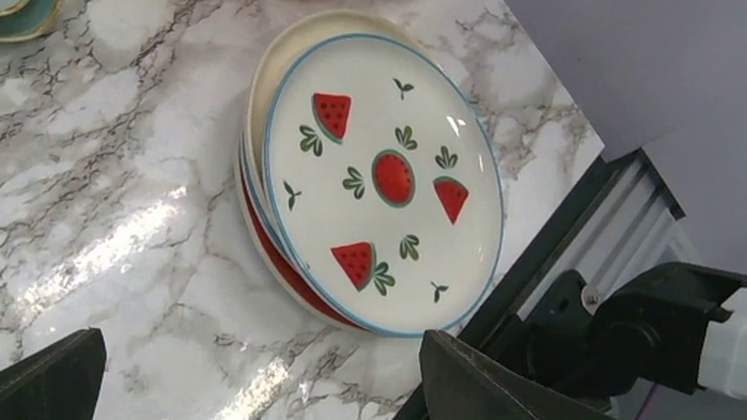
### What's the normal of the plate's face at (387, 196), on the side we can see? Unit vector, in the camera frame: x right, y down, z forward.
x=0.64, y=-0.24, z=-0.73

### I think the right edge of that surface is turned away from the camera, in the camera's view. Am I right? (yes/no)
yes

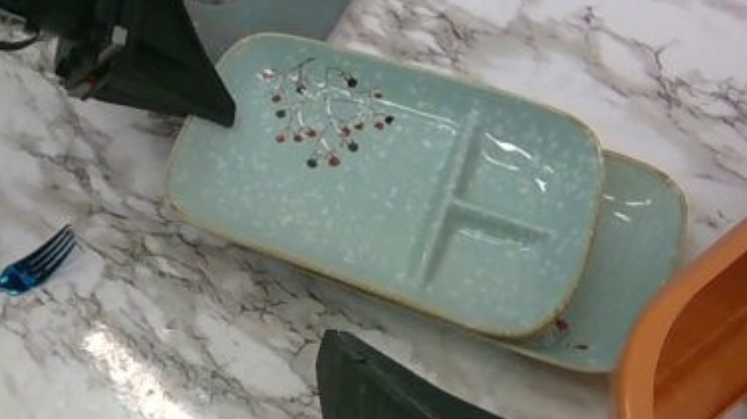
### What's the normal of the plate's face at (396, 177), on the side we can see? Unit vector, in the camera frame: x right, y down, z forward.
x=0.06, y=-0.45, z=-0.89

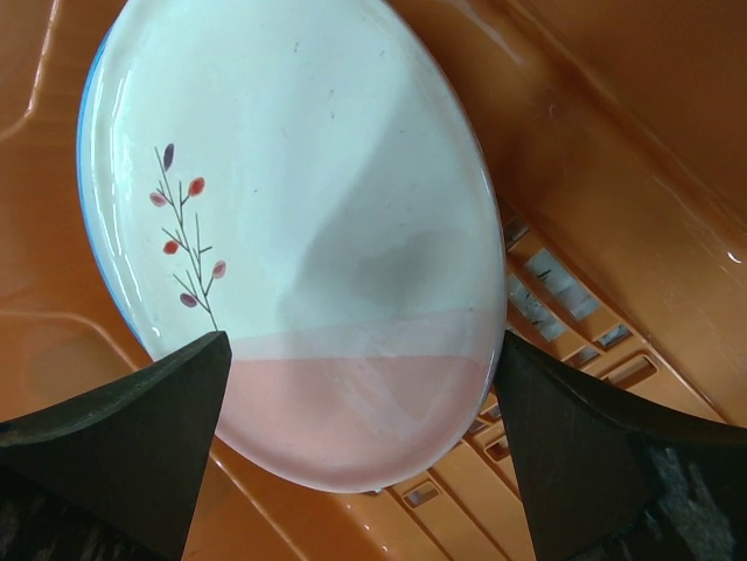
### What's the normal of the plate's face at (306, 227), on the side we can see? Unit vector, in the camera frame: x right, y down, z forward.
x=-0.56, y=0.26, z=-0.79

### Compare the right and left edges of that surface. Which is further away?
left

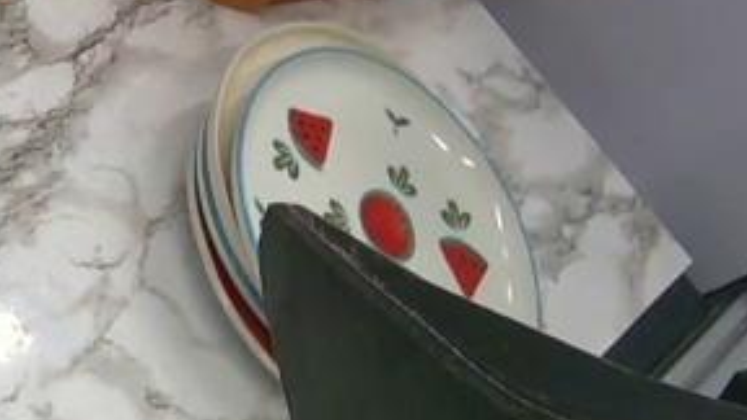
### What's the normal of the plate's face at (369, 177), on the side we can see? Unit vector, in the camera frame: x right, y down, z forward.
x=0.70, y=-0.34, z=-0.63

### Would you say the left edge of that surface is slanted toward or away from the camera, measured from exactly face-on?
toward

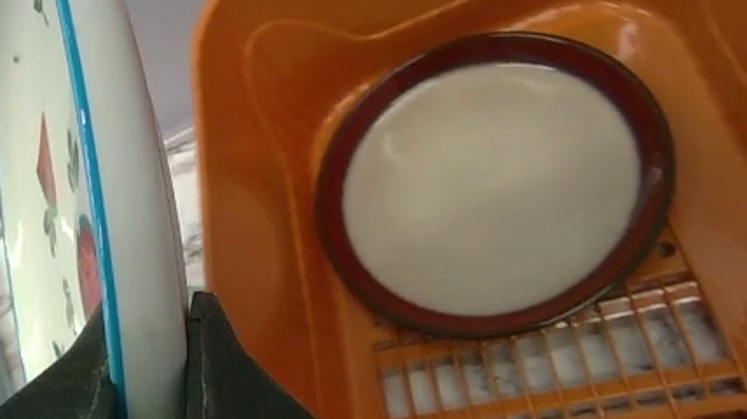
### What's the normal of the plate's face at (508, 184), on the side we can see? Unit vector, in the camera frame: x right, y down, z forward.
x=-0.31, y=-0.43, z=-0.85

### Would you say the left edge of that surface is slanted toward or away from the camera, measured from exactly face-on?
away

